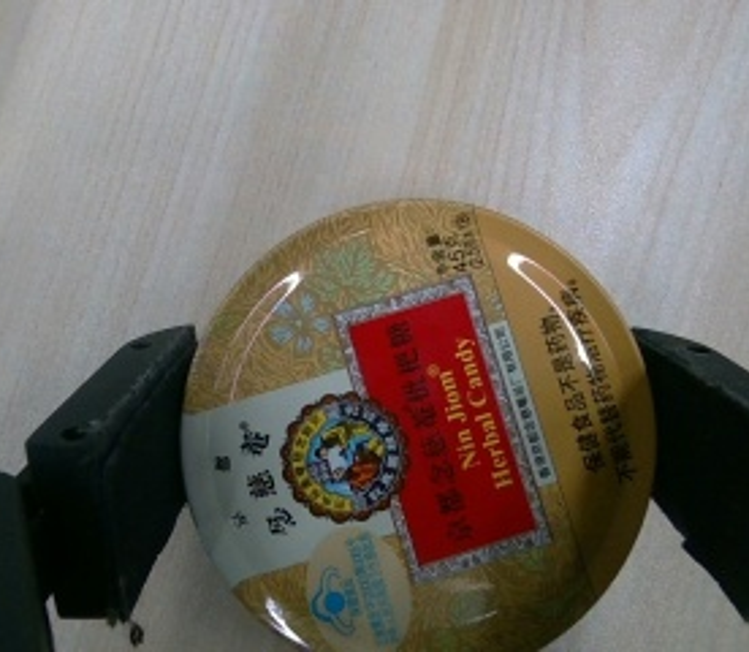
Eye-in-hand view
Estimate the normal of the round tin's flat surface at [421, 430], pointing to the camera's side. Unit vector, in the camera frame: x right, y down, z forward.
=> [0.04, -0.08, -1.00]
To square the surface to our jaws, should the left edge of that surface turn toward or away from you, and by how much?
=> turn it away from me by 1°
